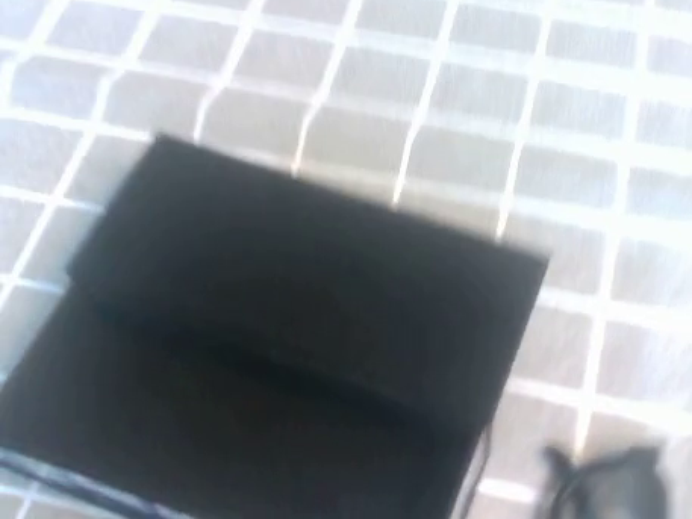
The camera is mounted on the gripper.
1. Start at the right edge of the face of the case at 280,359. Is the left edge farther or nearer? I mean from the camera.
Farther.
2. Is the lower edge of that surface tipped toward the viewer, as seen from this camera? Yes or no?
Yes.
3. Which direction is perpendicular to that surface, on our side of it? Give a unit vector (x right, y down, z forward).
x=-0.13, y=-0.43, z=-0.89
